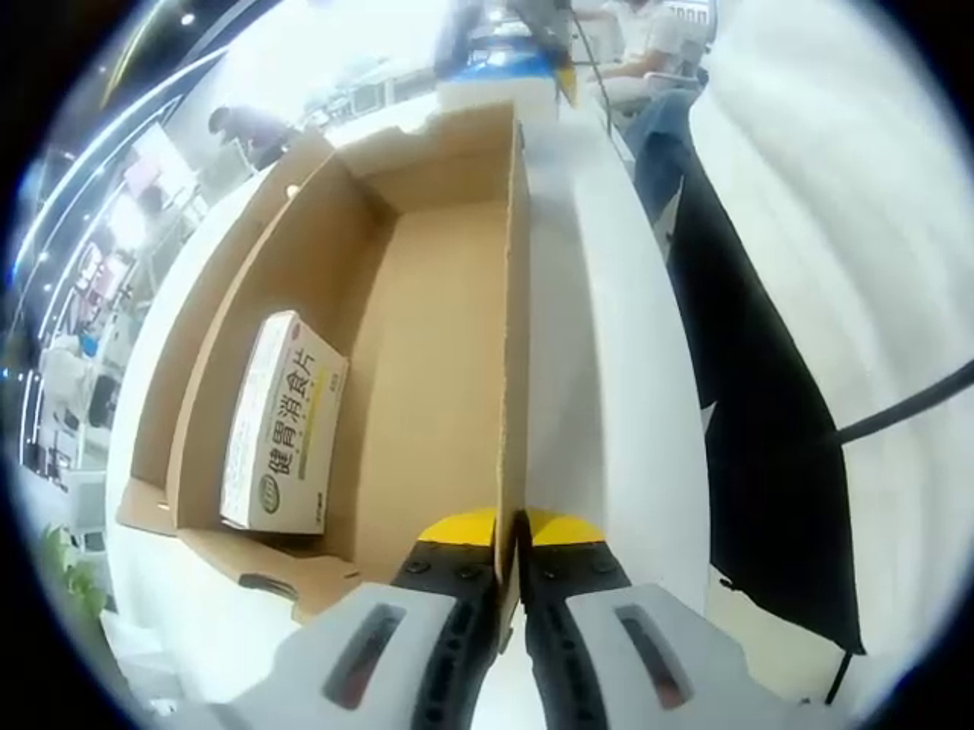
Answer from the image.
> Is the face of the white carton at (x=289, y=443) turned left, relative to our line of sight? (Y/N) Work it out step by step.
Normal (right, down, forward): [0.98, -0.04, -0.20]
Result: N
